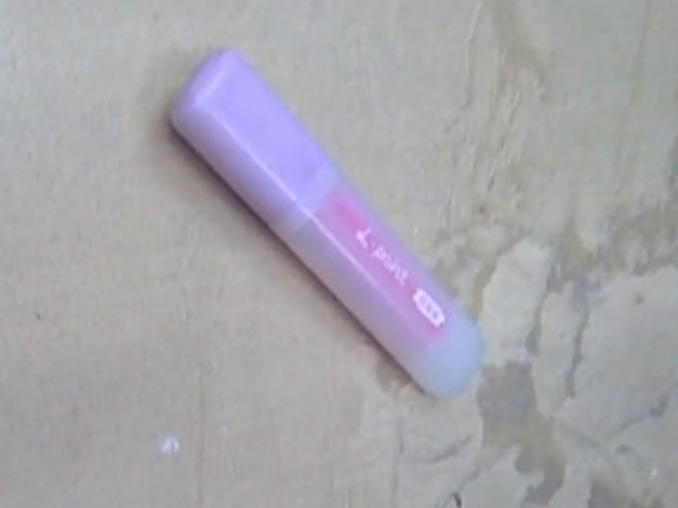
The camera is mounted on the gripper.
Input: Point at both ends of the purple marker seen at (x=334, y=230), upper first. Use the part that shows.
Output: (x=194, y=74) and (x=472, y=385)
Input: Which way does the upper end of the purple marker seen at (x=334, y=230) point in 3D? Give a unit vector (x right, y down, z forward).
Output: [-0.61, -0.67, -0.41]
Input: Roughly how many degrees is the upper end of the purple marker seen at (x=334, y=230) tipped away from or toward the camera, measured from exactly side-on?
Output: Toward the camera by 24°.
